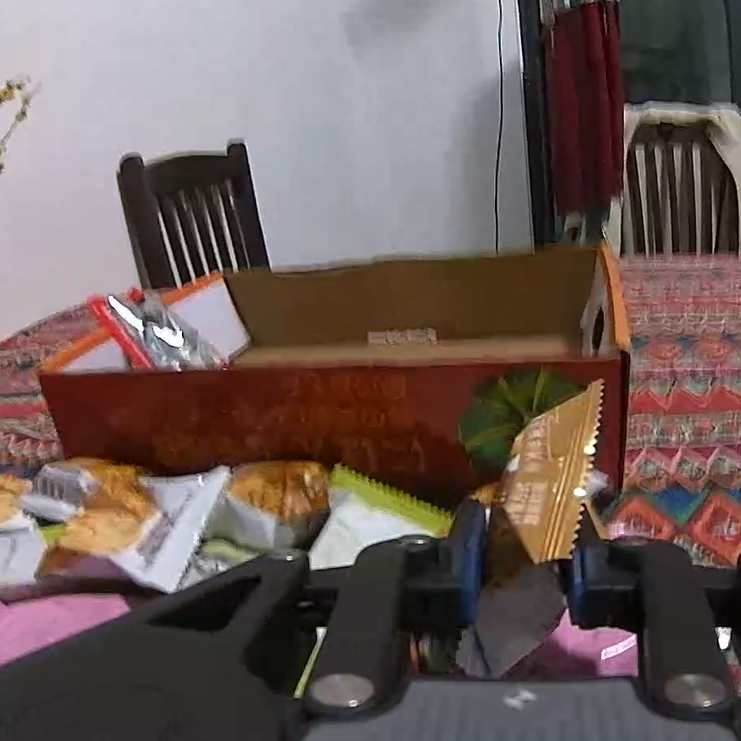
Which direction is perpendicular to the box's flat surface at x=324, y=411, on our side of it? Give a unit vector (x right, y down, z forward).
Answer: x=-0.34, y=0.43, z=-0.84
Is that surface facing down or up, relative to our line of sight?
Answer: down
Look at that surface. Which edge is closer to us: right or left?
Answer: the right edge
